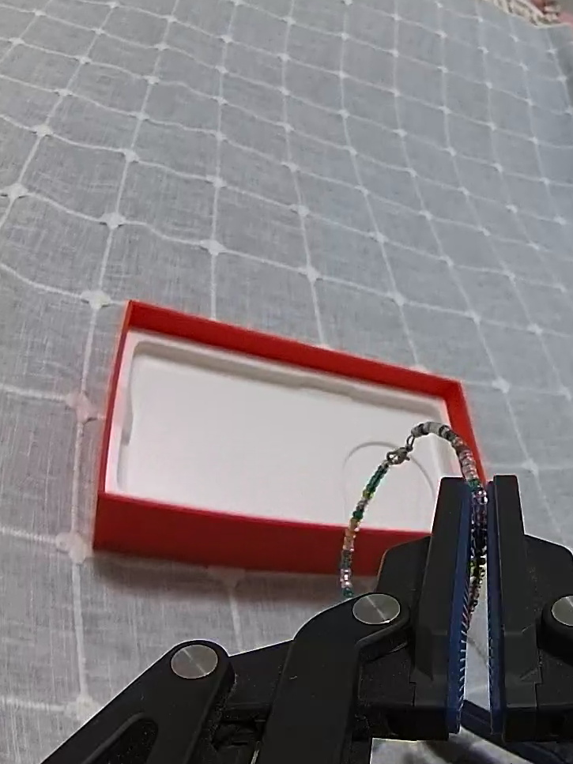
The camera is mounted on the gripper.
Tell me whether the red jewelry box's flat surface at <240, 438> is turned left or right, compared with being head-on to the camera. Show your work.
Normal (right, down, forward): (0.37, -0.53, -0.77)
Result: right
